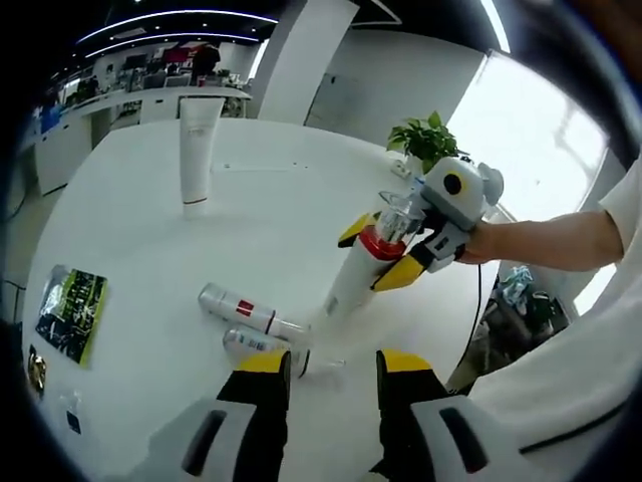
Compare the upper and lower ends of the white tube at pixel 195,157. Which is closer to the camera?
upper
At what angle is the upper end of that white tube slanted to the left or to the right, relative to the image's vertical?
right by 5°
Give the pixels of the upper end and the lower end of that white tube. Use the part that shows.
203,98 and 194,216
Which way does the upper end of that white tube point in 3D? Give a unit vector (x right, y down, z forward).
[0.32, -0.74, -0.59]
